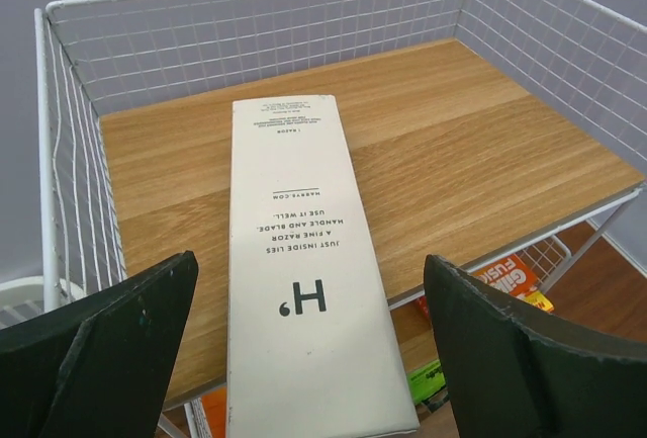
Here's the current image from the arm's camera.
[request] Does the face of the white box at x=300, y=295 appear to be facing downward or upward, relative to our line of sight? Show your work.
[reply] Normal (right, down, forward): x=0.03, y=-0.60, z=-0.80
Result: Up.
